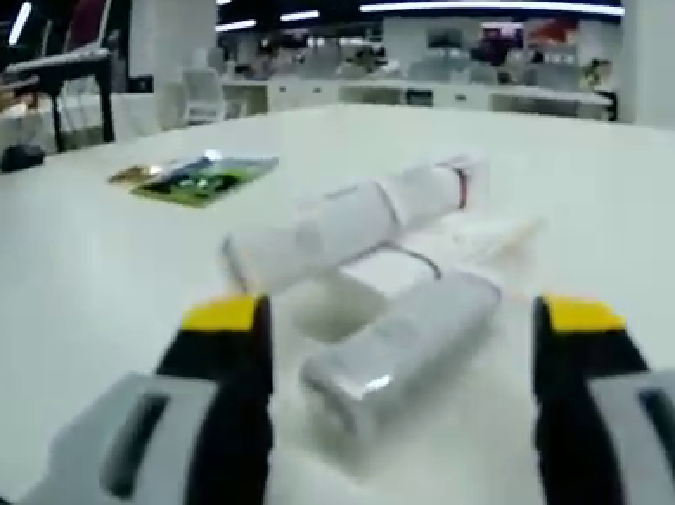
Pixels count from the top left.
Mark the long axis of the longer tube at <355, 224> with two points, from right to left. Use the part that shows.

<482, 171> and <227, 272>

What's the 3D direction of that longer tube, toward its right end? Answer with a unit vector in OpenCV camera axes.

(0.73, -0.33, 0.59)

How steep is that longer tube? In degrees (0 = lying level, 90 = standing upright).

1 degree

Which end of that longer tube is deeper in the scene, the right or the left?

Right

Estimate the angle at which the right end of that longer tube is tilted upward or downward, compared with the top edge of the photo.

Up by 22 degrees

